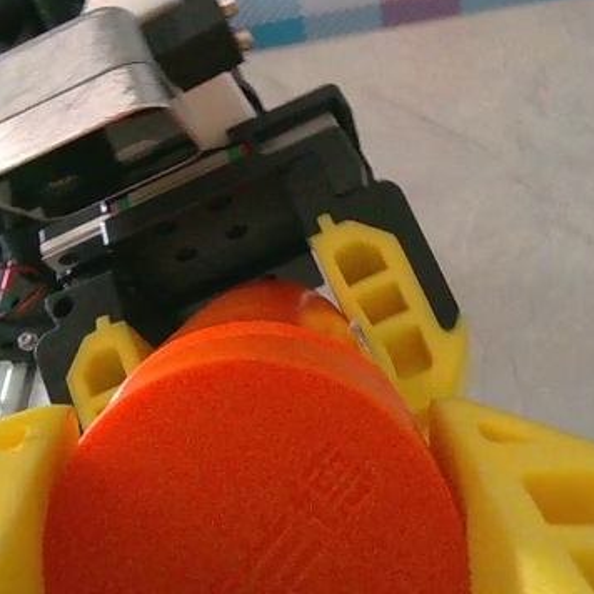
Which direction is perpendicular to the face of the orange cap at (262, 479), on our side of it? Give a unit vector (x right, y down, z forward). [-0.01, 0.06, -1.00]
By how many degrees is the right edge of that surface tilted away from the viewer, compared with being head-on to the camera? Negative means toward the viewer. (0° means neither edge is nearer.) -4
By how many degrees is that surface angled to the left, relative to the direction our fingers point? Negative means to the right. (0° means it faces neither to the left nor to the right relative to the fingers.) 6
